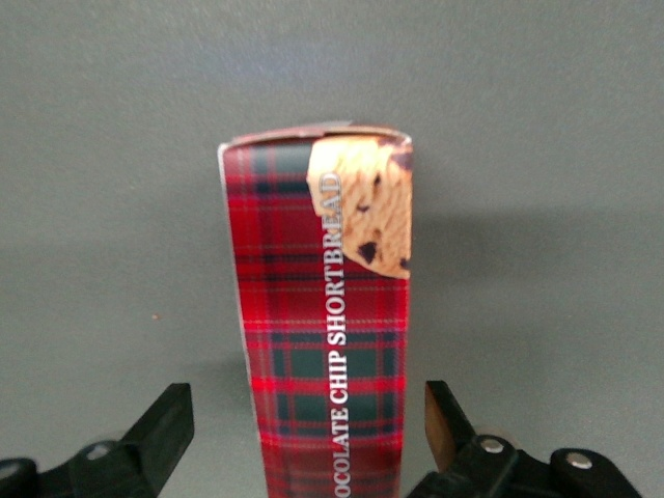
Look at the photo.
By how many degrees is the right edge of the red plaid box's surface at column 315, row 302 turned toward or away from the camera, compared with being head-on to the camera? Toward by 8 degrees.
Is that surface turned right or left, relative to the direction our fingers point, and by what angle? Left by 5 degrees.
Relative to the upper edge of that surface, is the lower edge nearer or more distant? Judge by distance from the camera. More distant.
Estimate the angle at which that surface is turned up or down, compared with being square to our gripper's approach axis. Down by 8 degrees.
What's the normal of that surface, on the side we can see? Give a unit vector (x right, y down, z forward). (-0.09, 0.29, -0.95)
